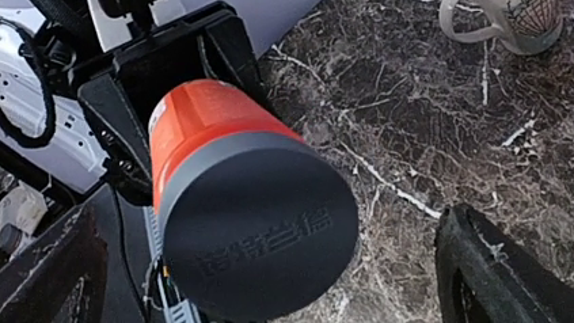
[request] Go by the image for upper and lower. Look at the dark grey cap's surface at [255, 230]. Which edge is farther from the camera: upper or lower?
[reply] Lower
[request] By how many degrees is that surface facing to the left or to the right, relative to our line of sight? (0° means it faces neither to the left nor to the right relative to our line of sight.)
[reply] Right by 13 degrees
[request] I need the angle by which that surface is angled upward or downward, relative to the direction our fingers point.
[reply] Up by 26 degrees
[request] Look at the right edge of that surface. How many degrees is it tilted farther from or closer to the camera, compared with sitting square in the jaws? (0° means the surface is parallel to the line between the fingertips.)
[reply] Farther by 14 degrees
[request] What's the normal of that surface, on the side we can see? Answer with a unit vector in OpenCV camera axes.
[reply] [0.27, 0.32, -0.91]
